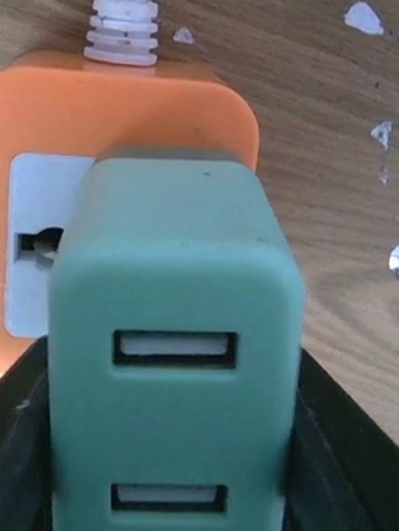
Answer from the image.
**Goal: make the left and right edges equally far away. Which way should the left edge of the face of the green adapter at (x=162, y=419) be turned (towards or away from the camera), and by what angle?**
Turn it away from the camera by 2 degrees

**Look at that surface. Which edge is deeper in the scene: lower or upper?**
Lower

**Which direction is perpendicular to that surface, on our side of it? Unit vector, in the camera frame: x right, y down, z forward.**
(0.09, 0.37, -0.92)

